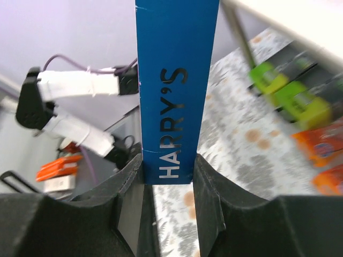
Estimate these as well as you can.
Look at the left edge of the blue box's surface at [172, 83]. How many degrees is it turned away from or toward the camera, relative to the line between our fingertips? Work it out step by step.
Normal (right, down, forward): [0.04, 0.58, -0.82]
Line between the fingertips: [1.00, 0.00, -0.01]
Result: 2° toward the camera
